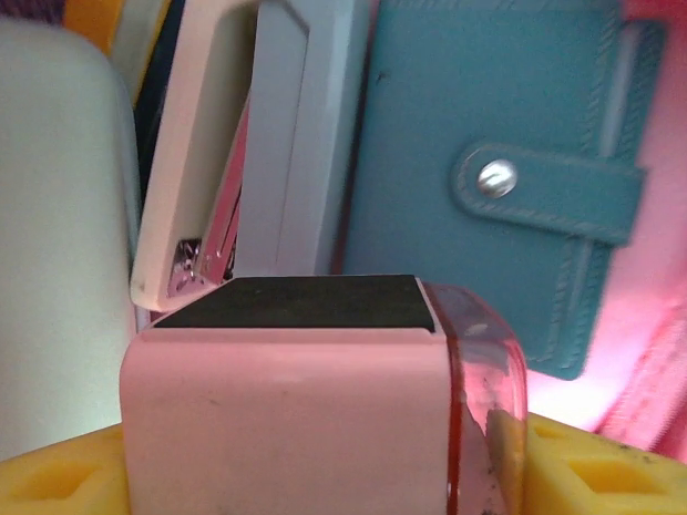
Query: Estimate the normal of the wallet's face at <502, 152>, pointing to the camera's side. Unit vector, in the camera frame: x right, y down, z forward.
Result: [-0.30, 0.05, -0.95]
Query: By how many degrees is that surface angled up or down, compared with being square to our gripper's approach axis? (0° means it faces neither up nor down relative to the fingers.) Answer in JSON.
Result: {"direction": "up", "degrees": 21}
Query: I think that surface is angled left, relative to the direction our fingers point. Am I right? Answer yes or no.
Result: Yes
